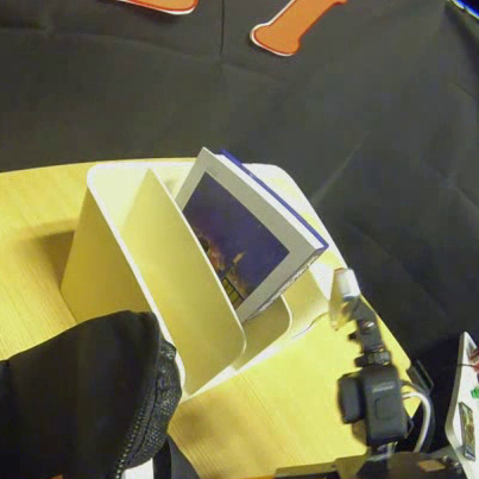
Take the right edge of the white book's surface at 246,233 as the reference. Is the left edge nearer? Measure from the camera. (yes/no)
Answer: No.
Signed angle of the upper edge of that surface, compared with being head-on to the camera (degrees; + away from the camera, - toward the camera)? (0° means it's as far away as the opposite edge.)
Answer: -6
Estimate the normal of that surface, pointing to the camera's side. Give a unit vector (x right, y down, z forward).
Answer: x=-0.58, y=0.11, z=-0.81
